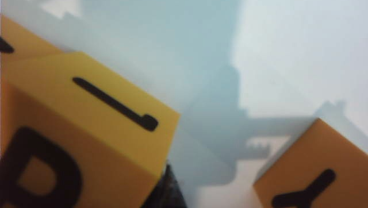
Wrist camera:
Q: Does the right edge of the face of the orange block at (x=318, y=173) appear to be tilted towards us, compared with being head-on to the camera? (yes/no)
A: yes
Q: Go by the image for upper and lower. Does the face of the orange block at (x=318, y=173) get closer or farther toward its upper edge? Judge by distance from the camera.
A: farther
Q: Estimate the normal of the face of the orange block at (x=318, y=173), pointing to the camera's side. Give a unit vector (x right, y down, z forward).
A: (-0.76, -0.58, -0.29)
